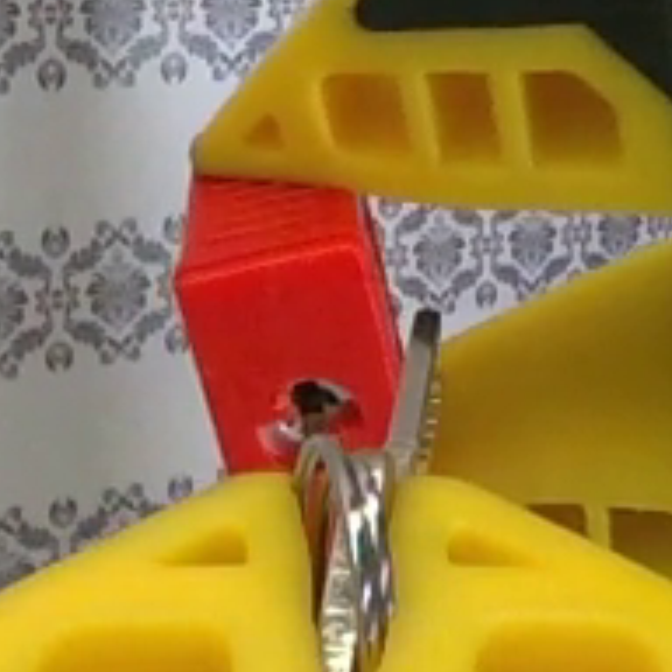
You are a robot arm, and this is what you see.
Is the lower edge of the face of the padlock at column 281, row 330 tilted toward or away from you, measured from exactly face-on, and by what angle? 28° away.
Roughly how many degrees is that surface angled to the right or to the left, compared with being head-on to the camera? 4° left.
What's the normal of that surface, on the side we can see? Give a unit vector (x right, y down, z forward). (-0.02, 0.47, -0.88)
